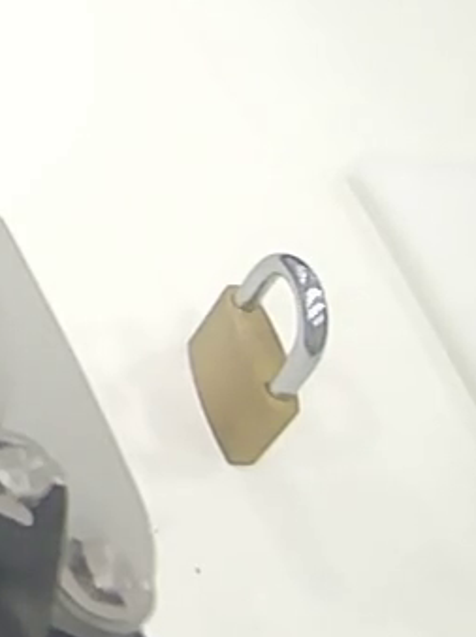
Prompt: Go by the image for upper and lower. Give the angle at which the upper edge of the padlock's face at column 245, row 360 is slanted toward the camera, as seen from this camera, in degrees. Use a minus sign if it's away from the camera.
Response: -3

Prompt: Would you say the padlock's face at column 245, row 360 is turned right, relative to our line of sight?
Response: nope

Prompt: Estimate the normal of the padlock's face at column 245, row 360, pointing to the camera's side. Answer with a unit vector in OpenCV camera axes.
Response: [-0.85, -0.04, -0.53]

